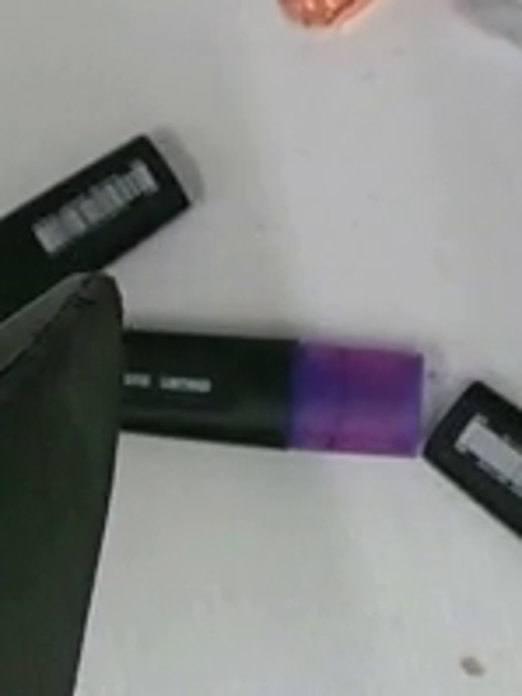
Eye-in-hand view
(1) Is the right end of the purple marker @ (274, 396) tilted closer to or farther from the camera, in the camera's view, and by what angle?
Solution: 9° closer
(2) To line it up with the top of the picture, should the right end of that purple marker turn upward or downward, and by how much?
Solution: Turn it 7° up
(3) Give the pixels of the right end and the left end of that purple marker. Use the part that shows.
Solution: (429, 413) and (118, 378)
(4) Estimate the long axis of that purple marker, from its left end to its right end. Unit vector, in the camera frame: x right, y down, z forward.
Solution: (0.98, 0.11, -0.18)
